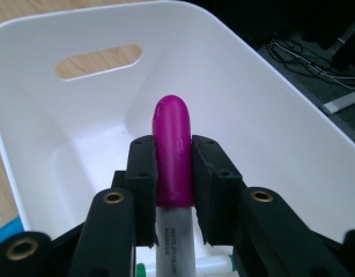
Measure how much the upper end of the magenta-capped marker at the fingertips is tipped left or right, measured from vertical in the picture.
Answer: Left by 3°.
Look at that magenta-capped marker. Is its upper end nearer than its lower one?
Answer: No.
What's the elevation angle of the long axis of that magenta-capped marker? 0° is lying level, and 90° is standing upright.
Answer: 11°.
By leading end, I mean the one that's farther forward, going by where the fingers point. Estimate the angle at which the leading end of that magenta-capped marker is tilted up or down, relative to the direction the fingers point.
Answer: Up by 49°.
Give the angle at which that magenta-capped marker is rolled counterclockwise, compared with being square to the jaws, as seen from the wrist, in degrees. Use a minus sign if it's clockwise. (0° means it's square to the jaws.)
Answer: 1
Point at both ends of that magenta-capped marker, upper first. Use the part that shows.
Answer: <172, 95> and <177, 207>
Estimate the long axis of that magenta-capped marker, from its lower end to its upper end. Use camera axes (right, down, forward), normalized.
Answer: x=-0.05, y=-0.92, z=0.39
